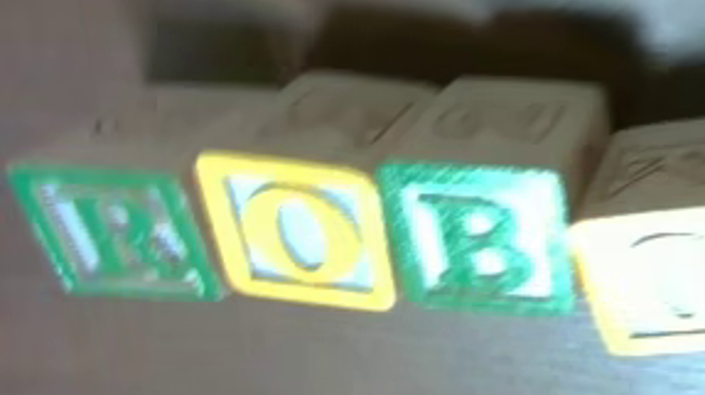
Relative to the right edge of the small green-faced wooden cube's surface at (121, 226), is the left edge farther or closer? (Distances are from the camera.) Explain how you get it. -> Normal (right, down, forward): x=-0.48, y=0.55, z=-0.68
Result: farther
